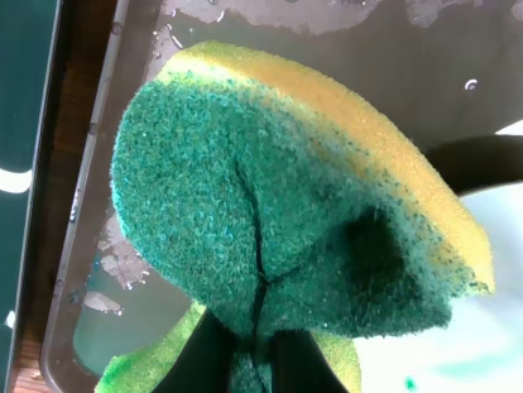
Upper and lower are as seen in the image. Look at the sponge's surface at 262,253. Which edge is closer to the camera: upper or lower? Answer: The upper edge
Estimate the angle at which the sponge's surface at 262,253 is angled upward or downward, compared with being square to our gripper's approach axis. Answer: Upward by 21°
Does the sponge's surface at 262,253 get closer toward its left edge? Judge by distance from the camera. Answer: No
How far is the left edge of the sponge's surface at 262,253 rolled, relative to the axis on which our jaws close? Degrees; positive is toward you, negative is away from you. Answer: -10
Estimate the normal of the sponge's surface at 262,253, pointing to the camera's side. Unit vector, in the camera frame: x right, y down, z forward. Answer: x=-0.15, y=0.16, z=-0.97
